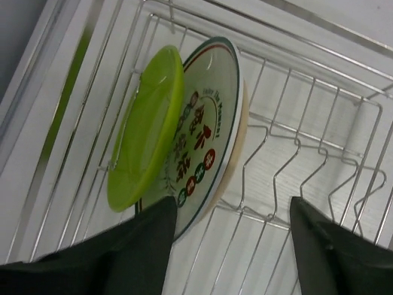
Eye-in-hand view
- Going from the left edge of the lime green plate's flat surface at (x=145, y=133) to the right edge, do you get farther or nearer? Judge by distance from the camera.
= nearer
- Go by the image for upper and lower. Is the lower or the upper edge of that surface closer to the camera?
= the lower edge
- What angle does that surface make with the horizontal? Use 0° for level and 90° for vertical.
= 61°
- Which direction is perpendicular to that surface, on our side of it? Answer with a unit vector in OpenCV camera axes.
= (-0.83, -0.30, -0.48)
